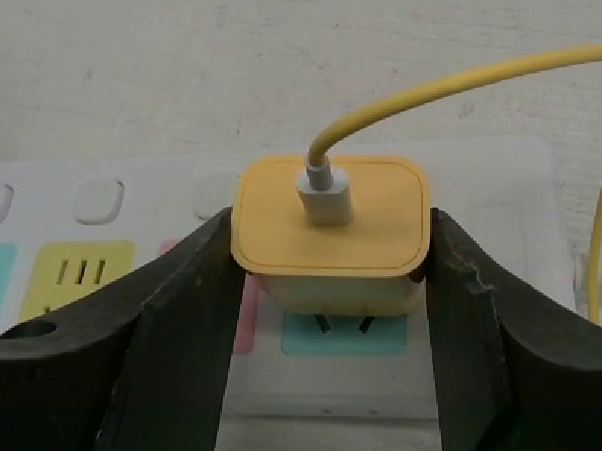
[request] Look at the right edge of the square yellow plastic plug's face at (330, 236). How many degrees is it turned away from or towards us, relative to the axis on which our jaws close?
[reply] Towards us by 3 degrees.
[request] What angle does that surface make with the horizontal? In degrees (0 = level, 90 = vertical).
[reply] 7 degrees.
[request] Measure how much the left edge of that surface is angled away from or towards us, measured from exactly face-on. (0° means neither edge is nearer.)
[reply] Away from us by 6 degrees.
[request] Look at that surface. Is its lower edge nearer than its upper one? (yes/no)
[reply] Yes.
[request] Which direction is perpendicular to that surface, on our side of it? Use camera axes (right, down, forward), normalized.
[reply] [-0.13, -0.41, -0.90]
